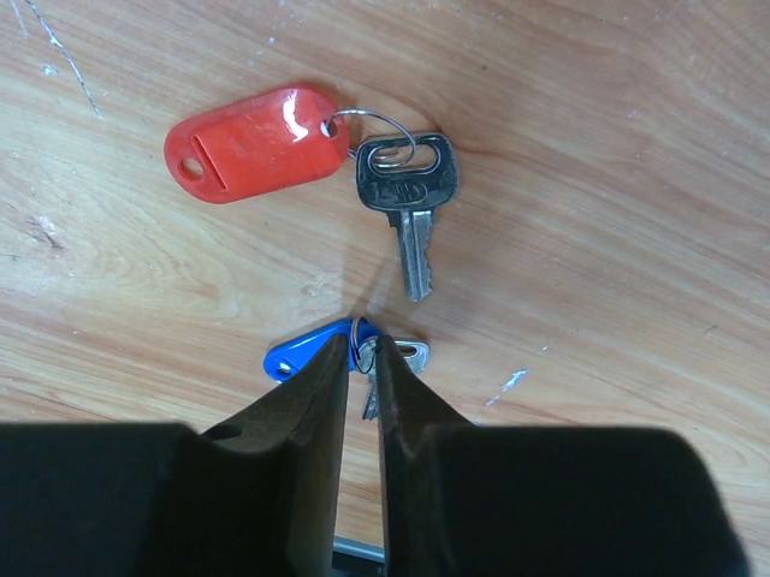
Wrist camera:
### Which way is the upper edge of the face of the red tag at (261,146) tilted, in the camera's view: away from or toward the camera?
toward the camera

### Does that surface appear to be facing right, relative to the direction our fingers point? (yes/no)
no

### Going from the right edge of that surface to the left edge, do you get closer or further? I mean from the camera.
further

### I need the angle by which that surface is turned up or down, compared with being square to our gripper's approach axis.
up by 11 degrees

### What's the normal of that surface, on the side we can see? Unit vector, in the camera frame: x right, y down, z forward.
[-0.17, 0.62, -0.77]

